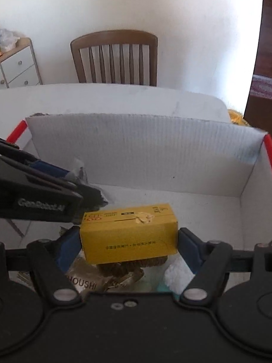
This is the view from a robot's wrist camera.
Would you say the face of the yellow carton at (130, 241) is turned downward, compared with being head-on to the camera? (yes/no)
Yes

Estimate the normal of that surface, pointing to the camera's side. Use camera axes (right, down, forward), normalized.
x=0.13, y=0.24, z=-0.96

